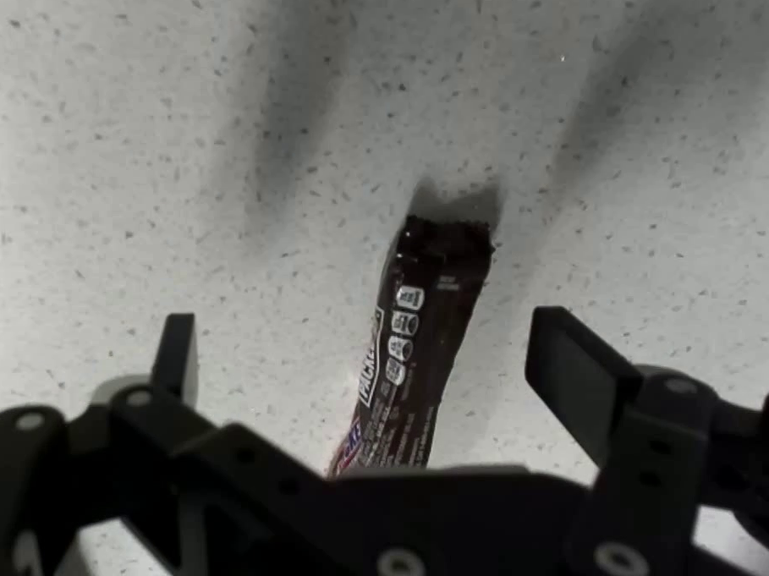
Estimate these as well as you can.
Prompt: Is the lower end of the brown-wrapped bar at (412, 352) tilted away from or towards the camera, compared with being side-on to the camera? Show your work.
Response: Ends: lower (373, 493); upper (449, 214)
Axis, upper to lower (right, down, forward): (-0.23, 0.93, 0.29)
Result: Away

